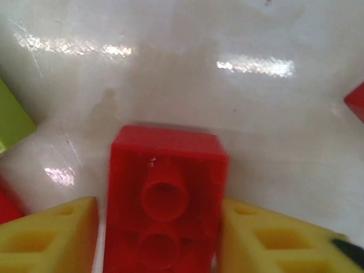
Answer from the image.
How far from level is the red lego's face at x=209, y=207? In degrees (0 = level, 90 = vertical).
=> 4°
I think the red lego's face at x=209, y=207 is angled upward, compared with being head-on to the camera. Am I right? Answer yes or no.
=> no
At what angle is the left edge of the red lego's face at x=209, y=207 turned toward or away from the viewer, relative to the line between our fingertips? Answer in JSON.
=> {"direction": "away", "degrees": 1}
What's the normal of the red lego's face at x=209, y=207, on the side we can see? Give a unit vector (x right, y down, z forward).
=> (0.08, 0.24, -0.97)
